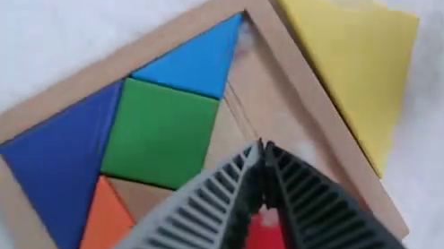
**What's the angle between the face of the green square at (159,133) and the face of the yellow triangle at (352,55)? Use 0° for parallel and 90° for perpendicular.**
0 degrees

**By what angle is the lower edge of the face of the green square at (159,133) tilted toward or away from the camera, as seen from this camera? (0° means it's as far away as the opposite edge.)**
away by 5 degrees

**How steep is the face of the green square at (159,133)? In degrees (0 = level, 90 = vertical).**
5 degrees

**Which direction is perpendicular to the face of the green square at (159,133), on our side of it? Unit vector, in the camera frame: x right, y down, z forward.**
(0.02, 0.08, -1.00)

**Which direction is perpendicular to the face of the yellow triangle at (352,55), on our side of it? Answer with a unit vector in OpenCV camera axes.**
(0.01, 0.08, -1.00)

